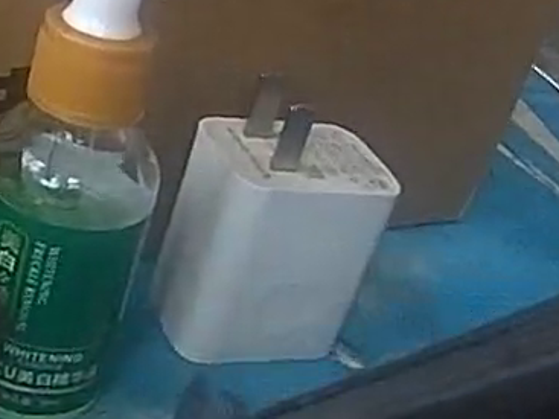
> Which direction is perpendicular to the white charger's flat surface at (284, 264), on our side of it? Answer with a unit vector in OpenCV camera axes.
(0.43, 0.58, -0.70)
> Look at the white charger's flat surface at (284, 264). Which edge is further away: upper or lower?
lower
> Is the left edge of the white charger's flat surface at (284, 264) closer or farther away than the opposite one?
closer
